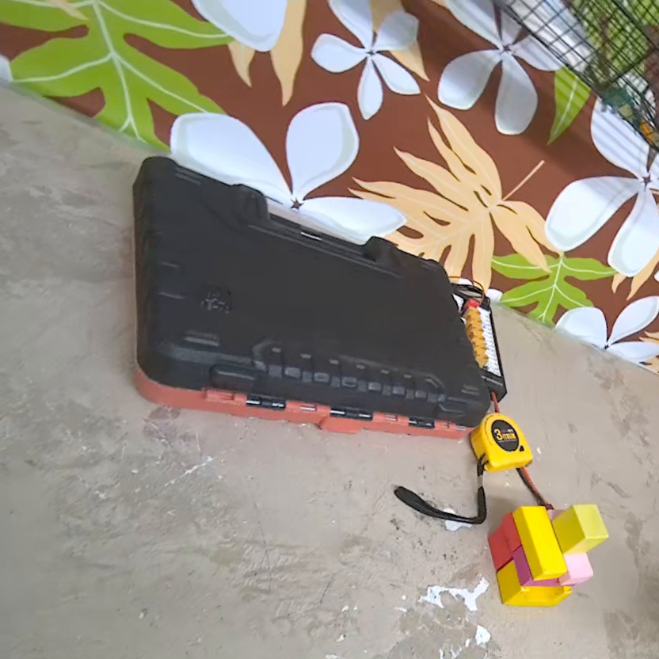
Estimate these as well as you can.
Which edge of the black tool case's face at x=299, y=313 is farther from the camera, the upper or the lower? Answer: Upper.
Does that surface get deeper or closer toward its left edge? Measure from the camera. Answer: Closer.
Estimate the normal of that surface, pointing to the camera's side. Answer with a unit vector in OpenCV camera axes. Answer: [0.37, -0.67, -0.64]
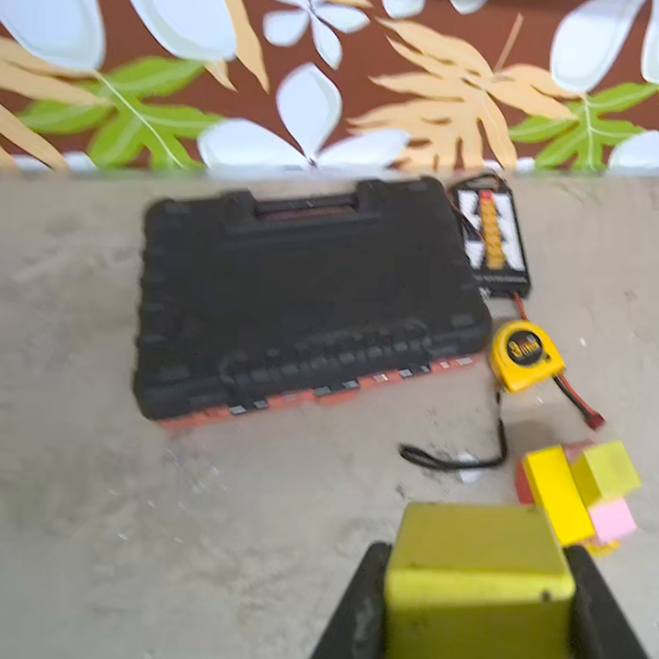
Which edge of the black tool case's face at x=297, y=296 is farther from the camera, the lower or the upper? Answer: Upper.
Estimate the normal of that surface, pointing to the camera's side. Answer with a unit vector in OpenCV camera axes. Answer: [-0.07, -0.54, -0.84]
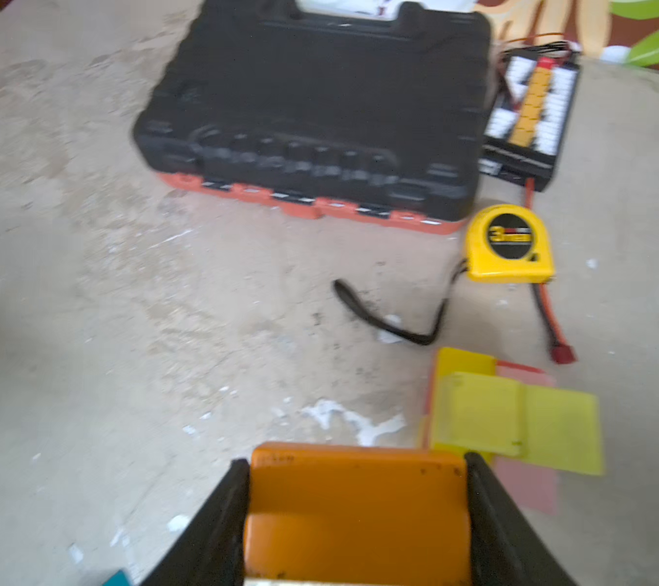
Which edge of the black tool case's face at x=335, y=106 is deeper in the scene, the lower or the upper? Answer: Upper.
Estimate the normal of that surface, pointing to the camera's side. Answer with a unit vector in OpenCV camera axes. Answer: [-0.09, -0.37, -0.92]
